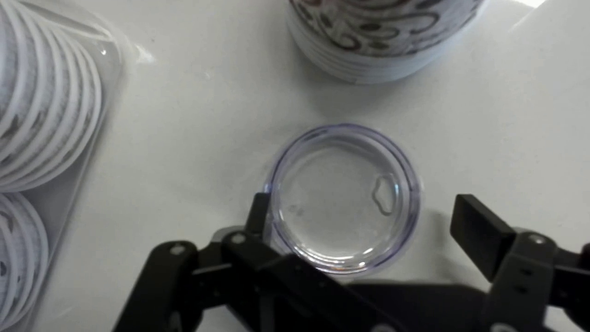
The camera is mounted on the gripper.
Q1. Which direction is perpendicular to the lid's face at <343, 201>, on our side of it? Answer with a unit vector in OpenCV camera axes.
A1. (-0.07, 0.05, -1.00)

